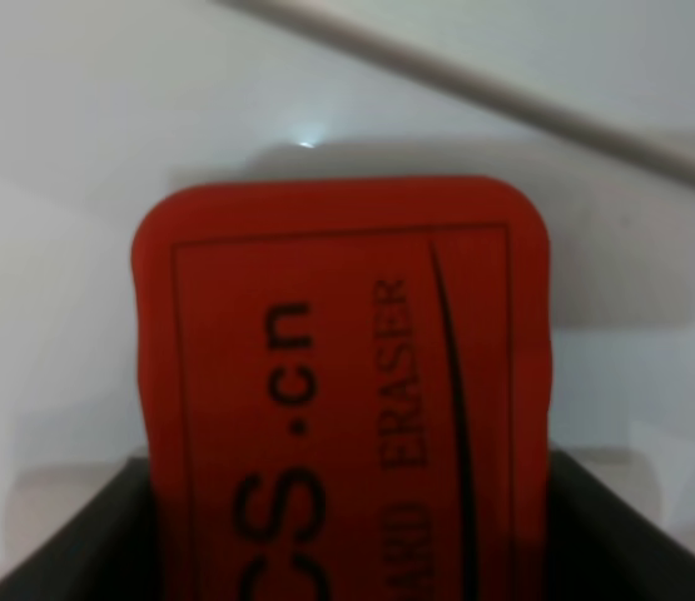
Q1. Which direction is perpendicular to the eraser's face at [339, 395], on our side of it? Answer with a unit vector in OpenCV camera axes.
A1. [0.05, 0.10, -0.99]

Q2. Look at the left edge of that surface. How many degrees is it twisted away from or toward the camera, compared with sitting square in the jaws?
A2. Toward the camera by 1°

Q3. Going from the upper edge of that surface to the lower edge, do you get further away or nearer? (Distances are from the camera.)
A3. Further away

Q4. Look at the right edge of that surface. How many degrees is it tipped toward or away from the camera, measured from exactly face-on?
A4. Away from the camera by 2°

